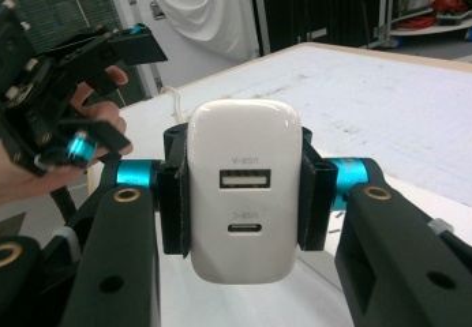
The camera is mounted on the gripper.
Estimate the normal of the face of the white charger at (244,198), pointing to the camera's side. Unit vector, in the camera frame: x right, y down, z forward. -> (0.04, 0.14, -0.99)
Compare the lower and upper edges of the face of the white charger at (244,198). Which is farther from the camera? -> the lower edge
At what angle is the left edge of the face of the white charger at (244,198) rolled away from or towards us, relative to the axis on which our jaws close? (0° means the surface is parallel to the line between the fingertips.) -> away from us by 3 deg
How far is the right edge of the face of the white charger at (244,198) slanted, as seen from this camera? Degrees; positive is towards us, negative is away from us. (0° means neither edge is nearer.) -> -4
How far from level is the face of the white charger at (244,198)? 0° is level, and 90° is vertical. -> 66 deg
